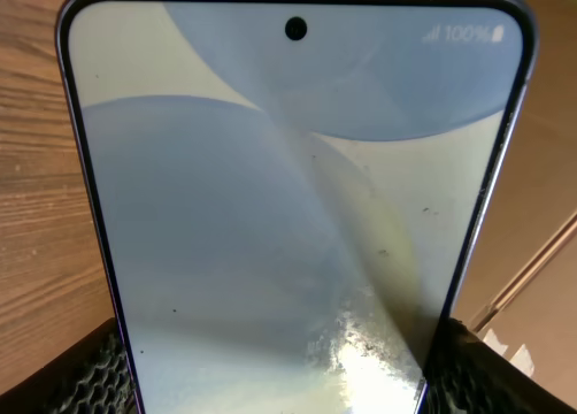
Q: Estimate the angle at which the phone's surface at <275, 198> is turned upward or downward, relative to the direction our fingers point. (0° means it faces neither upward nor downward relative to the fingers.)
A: down by 1°
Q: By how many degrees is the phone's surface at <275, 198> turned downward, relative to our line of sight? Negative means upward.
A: 25
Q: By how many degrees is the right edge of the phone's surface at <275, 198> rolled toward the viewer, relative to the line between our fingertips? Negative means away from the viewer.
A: 3
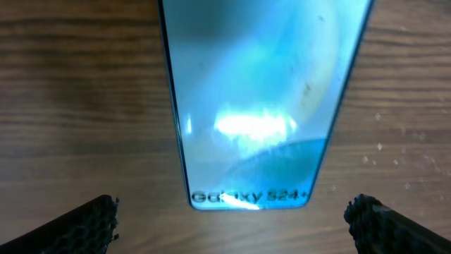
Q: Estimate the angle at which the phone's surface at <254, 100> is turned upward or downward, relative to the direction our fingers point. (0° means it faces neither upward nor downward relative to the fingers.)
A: down by 8°
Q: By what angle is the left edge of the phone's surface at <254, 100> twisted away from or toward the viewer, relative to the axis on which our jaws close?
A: toward by 1°
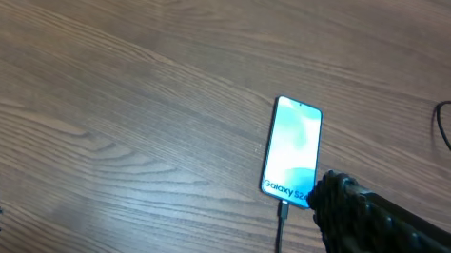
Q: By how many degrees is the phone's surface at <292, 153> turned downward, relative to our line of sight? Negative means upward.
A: -15
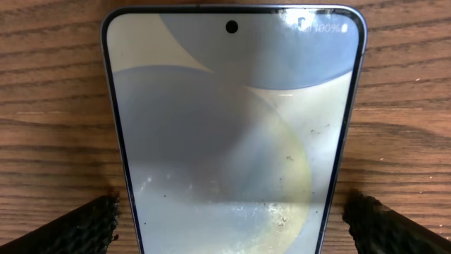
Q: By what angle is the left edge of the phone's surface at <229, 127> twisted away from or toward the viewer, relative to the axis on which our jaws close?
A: away by 1°
